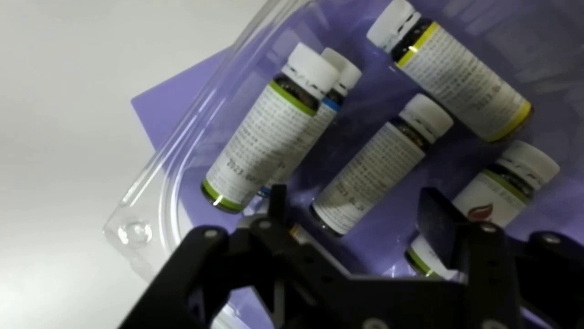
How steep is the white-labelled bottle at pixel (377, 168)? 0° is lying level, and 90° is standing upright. 2 degrees
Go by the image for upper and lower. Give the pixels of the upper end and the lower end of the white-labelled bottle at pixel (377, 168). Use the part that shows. (436, 103) and (322, 228)
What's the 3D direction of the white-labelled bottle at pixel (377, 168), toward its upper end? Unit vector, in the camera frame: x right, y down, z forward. x=0.61, y=-0.74, z=-0.27
